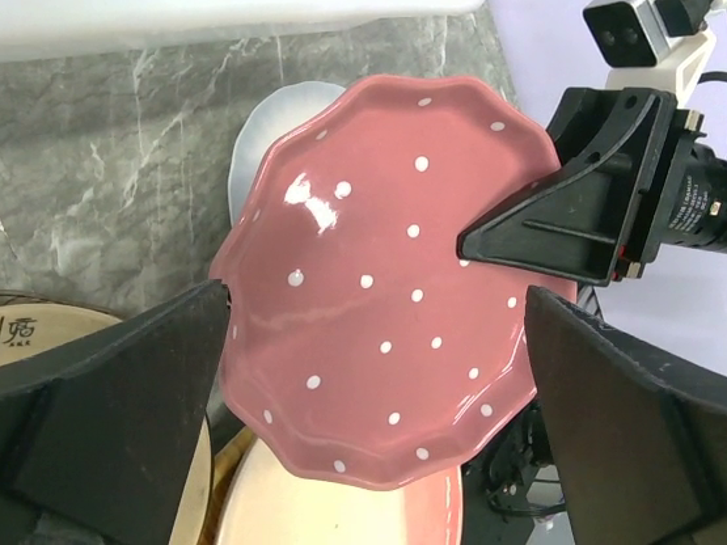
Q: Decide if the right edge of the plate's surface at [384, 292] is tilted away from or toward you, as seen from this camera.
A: Away.
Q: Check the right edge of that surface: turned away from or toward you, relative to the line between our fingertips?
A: Away.
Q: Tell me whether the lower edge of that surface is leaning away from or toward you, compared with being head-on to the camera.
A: Away.
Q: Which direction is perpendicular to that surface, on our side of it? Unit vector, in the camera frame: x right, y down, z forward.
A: [0.43, 0.25, -0.87]
